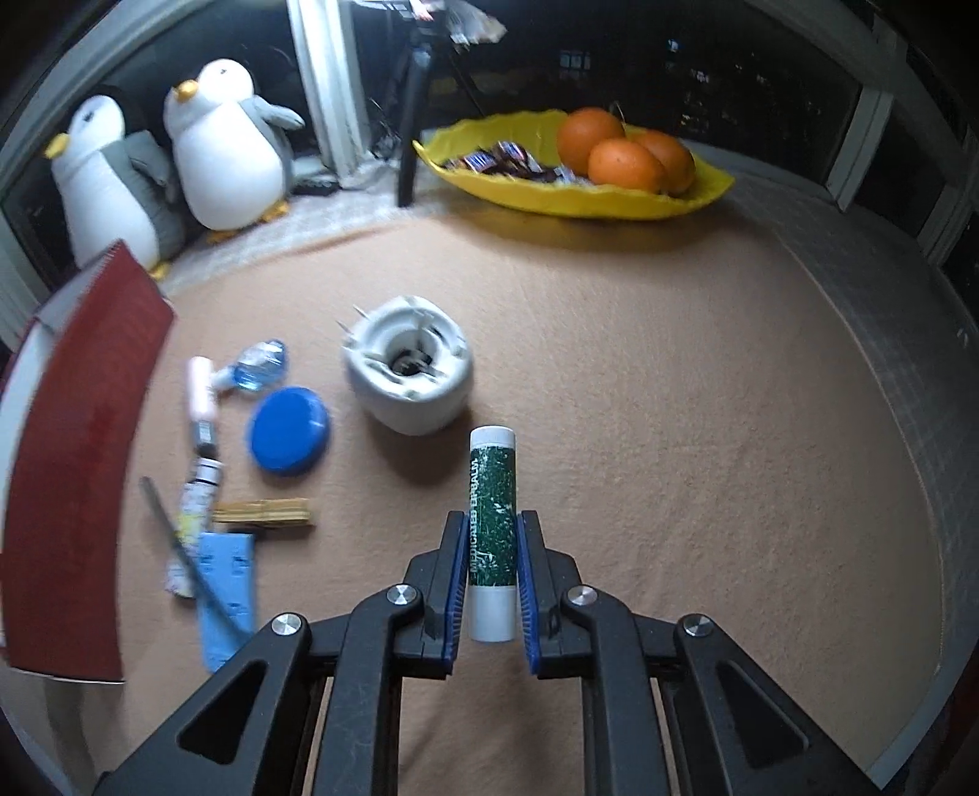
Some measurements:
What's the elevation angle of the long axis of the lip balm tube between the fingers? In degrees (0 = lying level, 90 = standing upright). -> 5 degrees
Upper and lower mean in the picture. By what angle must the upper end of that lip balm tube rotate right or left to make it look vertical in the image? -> turn it 1 degree right
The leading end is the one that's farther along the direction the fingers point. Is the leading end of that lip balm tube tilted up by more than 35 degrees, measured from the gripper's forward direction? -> yep
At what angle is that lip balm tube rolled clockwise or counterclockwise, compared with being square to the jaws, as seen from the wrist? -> 1 degree counterclockwise
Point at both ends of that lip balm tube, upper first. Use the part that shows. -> (491, 425) and (493, 642)
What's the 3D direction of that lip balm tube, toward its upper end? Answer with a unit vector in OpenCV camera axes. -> (-0.01, -0.89, 0.45)
